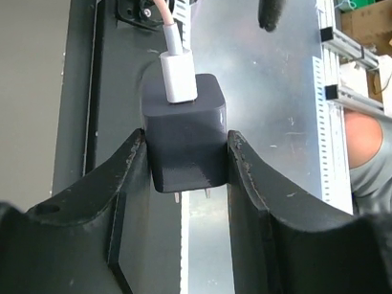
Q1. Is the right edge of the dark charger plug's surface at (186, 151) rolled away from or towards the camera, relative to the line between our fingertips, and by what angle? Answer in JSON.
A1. {"direction": "away", "degrees": 6}

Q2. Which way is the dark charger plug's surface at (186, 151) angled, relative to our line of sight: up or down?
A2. Down

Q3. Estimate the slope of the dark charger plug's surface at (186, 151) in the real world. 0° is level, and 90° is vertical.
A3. 55°

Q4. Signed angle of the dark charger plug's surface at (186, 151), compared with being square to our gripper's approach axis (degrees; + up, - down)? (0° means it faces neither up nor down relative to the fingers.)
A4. 21

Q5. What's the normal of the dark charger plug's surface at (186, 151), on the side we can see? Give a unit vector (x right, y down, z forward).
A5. [0.11, 0.60, -0.79]

